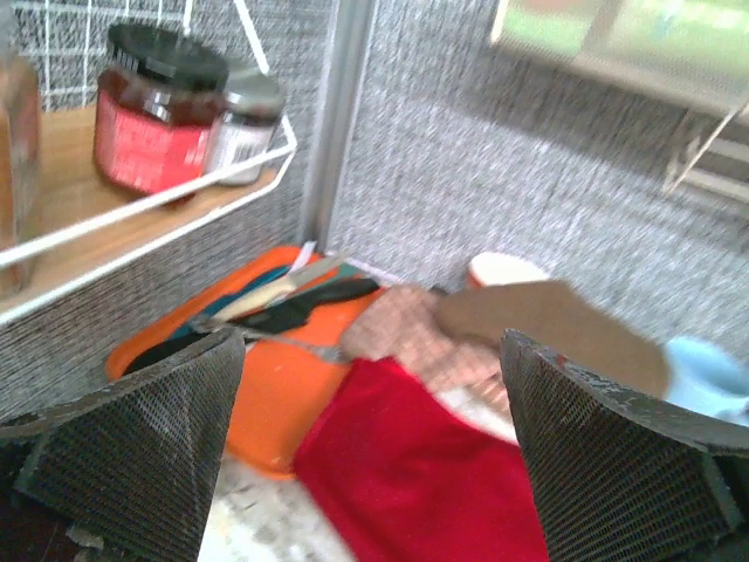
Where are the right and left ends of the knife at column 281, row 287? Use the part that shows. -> column 344, row 256 and column 214, row 319
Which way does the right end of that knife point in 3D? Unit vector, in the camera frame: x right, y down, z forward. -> [0.59, -0.34, 0.73]
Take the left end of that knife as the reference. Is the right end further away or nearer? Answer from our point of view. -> Further away
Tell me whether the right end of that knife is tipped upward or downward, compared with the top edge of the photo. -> Upward
